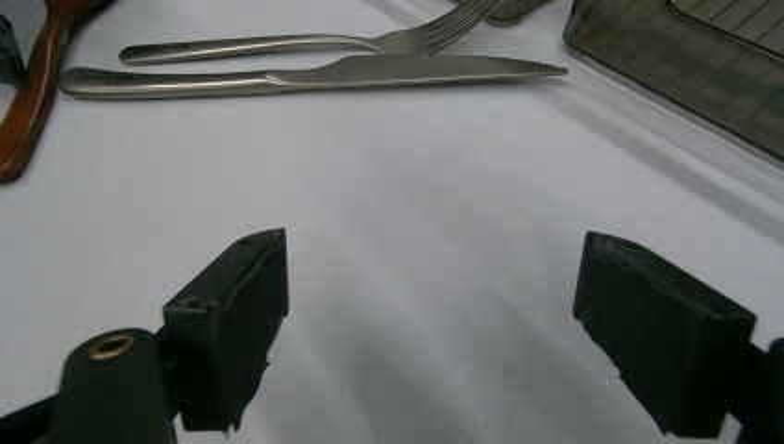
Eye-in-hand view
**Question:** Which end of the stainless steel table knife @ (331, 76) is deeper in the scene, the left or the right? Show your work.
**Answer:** Ends: right (567, 64); left (62, 92)
Axis, left to right (right, down, forward): [1.00, -0.02, -0.09]
Result: Left.

